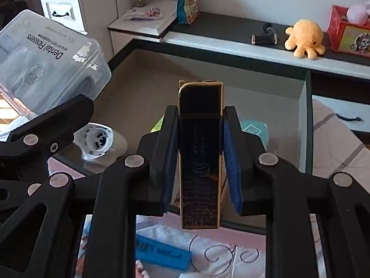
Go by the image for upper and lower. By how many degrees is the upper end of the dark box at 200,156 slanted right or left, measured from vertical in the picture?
Right by 3 deg.
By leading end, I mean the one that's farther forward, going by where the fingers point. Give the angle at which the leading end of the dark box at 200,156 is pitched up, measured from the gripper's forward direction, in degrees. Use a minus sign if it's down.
74
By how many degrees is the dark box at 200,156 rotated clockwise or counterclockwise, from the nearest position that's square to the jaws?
Clockwise by 2 deg.
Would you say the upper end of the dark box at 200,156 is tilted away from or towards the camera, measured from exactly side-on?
Towards the camera.
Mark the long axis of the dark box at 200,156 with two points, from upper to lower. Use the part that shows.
203,81 and 196,229
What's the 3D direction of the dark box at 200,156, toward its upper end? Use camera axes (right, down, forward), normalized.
x=0.03, y=-0.95, z=-0.32
